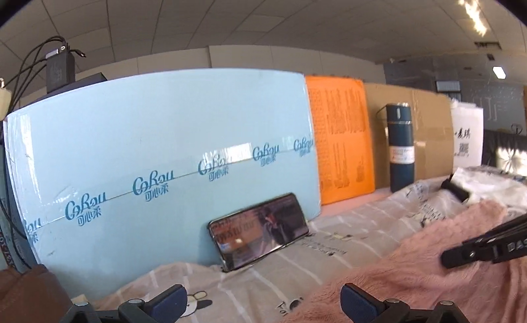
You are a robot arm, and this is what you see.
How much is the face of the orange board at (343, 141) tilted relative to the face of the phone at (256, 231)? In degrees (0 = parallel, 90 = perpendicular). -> 32 deg.
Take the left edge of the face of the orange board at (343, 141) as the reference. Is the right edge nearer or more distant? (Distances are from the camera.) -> More distant.
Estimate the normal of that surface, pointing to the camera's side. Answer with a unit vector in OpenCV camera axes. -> (0.31, 0.03, -0.95)
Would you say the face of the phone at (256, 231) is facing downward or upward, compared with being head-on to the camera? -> Up.
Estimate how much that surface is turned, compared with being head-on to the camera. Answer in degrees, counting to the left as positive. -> -28
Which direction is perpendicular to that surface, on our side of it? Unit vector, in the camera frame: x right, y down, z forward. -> (0.49, -0.45, -0.75)
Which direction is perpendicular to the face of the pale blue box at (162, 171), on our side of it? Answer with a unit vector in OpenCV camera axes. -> (0.62, -0.04, -0.78)
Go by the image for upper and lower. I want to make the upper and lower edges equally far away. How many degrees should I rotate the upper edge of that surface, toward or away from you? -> Turn it 2 deg toward me.
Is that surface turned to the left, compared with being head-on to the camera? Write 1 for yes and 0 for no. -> 0
